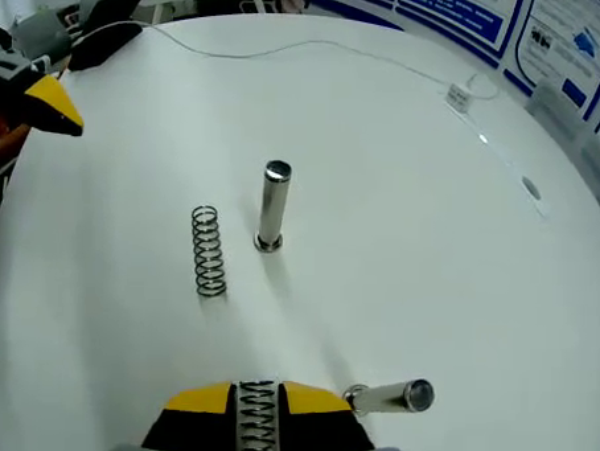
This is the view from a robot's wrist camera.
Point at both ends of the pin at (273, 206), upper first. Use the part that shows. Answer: (278, 160) and (267, 252)
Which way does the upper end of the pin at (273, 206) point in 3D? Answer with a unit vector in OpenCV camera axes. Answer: (0.16, -0.57, -0.81)
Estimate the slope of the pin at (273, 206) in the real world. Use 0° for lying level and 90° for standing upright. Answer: 89°
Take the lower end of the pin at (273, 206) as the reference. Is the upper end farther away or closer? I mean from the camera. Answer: closer
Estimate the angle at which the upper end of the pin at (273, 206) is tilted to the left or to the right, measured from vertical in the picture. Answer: right by 7°
